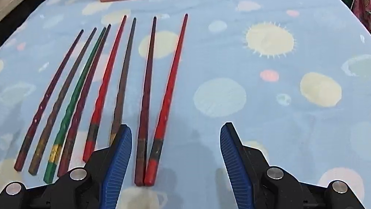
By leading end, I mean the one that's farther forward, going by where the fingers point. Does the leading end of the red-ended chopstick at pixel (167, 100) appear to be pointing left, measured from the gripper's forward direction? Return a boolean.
false
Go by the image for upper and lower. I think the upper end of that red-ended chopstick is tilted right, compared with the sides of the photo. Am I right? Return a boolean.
true
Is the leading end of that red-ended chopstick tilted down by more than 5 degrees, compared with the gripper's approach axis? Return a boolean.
false
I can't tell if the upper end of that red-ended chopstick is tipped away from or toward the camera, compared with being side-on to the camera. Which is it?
away
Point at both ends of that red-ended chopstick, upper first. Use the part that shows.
(186, 14) and (148, 186)
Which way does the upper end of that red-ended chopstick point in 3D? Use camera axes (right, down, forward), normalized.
(0.12, -0.78, 0.61)
